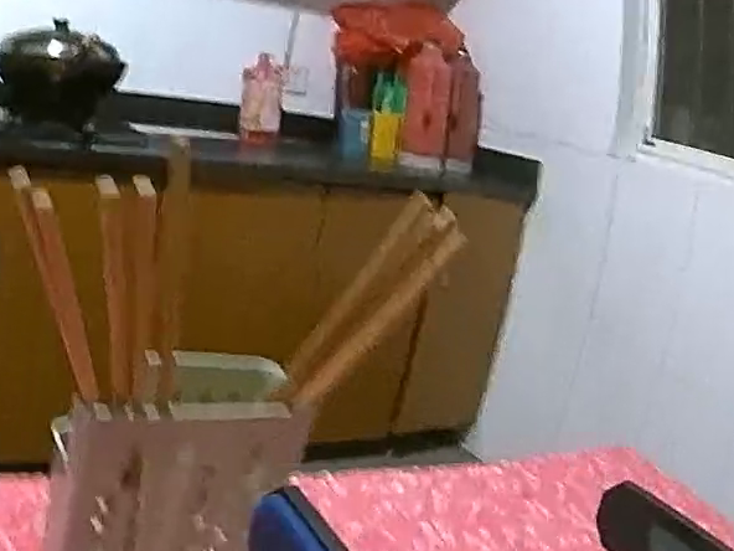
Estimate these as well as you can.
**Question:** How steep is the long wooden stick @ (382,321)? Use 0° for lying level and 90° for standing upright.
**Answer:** 59°.

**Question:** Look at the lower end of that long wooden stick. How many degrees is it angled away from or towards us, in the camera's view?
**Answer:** Away by 11°.

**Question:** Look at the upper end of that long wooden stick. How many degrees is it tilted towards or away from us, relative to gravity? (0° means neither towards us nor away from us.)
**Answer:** Away by 2°.

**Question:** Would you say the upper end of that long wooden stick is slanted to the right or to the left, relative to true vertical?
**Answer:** Right.

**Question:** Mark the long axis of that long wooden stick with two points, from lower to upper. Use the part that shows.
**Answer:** (295,408) and (463,230)

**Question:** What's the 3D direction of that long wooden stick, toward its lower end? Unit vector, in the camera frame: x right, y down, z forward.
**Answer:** x=-0.68, y=0.71, z=0.16

